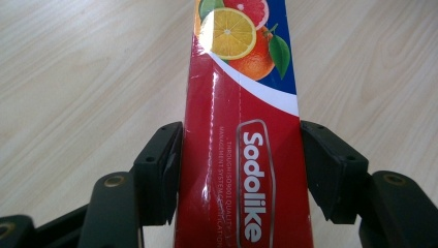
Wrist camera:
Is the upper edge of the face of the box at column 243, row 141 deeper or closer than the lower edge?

deeper

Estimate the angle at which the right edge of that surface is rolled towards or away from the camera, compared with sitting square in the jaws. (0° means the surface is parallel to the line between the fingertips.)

away by 4°

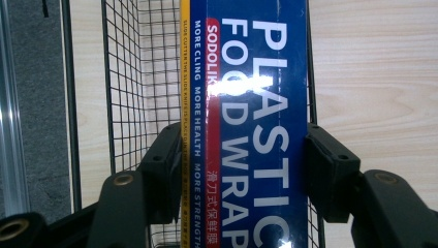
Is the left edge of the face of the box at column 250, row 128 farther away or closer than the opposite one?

closer

